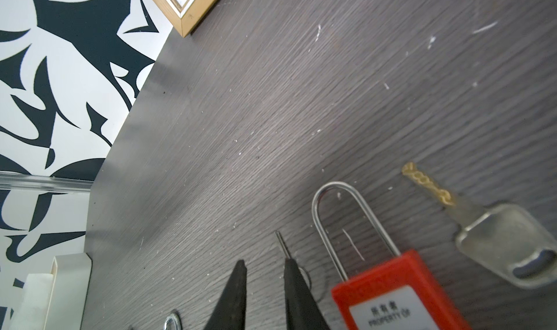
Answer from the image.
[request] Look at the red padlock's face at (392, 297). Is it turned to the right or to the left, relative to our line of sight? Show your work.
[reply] Normal (right, down, forward): (-0.61, -0.16, -0.78)
Result: to the left
